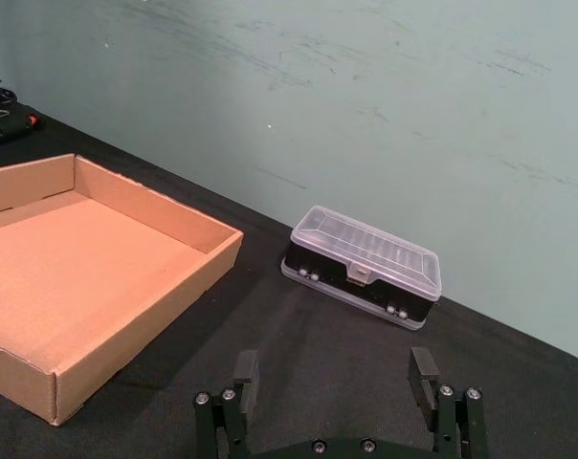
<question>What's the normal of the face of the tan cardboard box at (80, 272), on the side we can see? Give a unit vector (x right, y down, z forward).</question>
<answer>x=0.29, y=-0.84, z=-0.47</answer>
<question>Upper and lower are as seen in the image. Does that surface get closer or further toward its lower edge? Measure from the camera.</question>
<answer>Closer.</answer>
